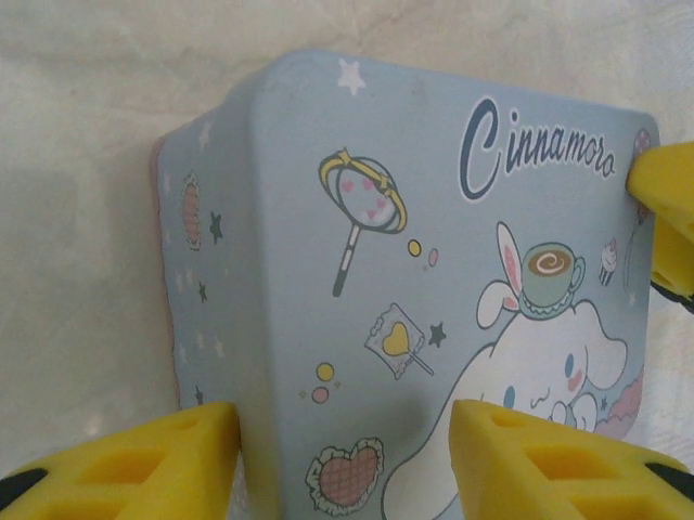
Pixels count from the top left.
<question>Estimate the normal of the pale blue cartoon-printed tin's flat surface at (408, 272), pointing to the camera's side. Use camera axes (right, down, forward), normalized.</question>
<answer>x=0.60, y=0.07, z=-0.80</answer>
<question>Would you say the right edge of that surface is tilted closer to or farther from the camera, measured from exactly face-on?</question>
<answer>Farther from the camera.</answer>
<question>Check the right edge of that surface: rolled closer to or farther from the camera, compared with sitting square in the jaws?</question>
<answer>Farther from the camera.</answer>
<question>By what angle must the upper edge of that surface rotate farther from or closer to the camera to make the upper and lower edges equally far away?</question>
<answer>Turn it farther from the camera by 8°.</answer>
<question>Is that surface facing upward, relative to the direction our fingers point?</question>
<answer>Yes.</answer>
